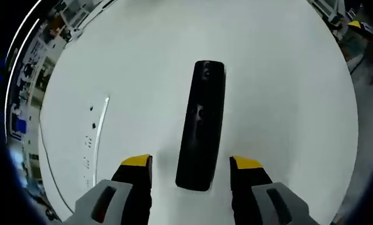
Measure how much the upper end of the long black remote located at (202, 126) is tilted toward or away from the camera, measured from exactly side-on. 6 degrees away.
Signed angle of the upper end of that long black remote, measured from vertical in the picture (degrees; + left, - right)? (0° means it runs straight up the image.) -7
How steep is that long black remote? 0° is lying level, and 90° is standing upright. 0 degrees.
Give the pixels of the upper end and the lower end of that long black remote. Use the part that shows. (209, 60) and (193, 190)
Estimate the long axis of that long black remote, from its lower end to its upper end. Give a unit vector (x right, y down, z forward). (0.14, -0.98, 0.17)
